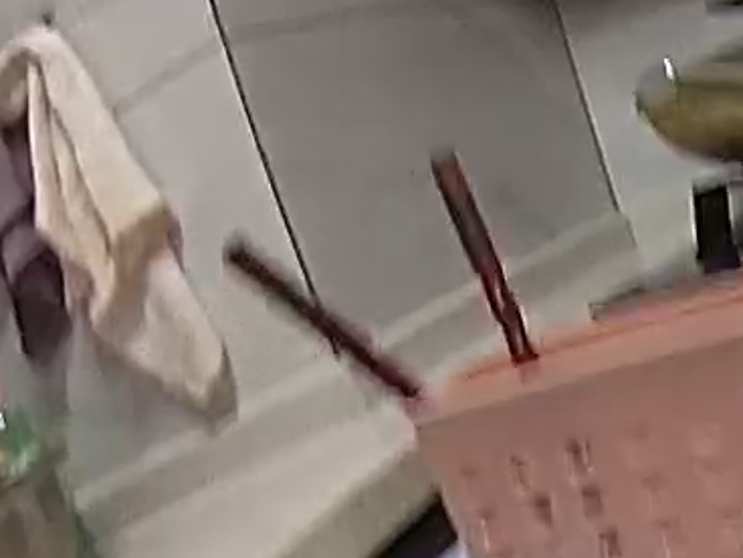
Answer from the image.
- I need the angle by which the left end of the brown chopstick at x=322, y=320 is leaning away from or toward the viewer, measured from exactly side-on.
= Toward by 4°
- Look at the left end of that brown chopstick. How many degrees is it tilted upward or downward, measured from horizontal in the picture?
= Up by 39°
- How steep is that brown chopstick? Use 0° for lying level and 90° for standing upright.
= 64°
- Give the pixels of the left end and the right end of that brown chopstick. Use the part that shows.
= x=226, y=245 and x=419, y=399
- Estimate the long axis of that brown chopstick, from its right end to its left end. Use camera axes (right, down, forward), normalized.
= [-0.75, -0.66, -0.07]
